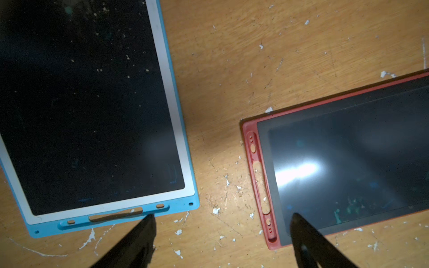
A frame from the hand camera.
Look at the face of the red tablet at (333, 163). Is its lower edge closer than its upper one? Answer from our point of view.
no
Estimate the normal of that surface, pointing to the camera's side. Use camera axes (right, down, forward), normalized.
[0.00, 0.17, -0.99]
